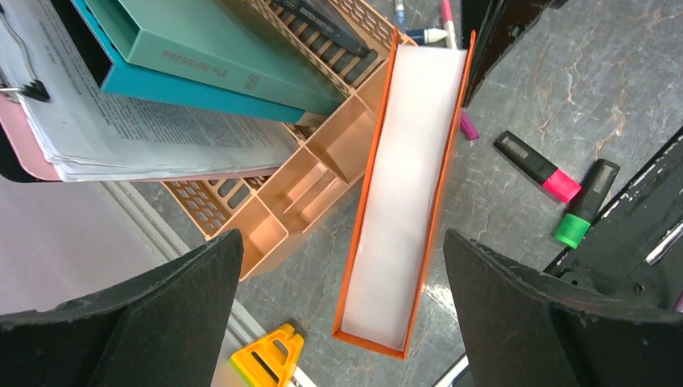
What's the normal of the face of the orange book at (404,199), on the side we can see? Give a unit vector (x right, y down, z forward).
x=-0.31, y=-0.03, z=-0.95
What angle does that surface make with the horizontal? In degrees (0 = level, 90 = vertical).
4 deg.
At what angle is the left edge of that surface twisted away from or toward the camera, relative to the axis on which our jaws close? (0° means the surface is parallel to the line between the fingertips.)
Away from the camera by 17 deg.
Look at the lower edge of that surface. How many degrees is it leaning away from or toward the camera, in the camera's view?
Toward the camera by 1 deg.
